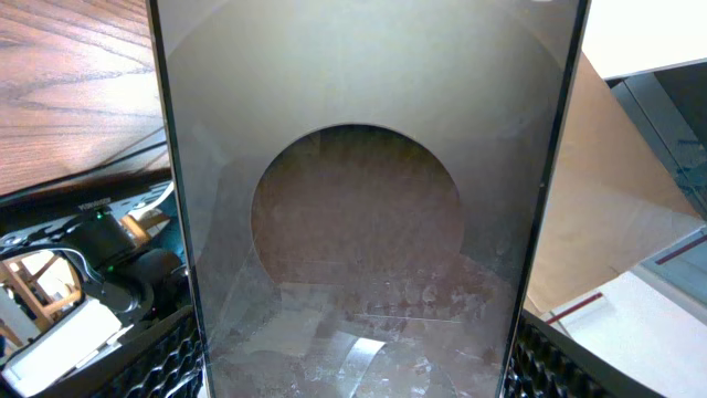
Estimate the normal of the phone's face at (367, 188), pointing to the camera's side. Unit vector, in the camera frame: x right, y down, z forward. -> [-0.03, 0.28, -0.96]
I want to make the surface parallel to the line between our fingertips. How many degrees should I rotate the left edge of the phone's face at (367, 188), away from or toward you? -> Turn it 1 degree toward me
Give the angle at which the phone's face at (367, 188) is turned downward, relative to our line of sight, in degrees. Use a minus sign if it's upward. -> 15
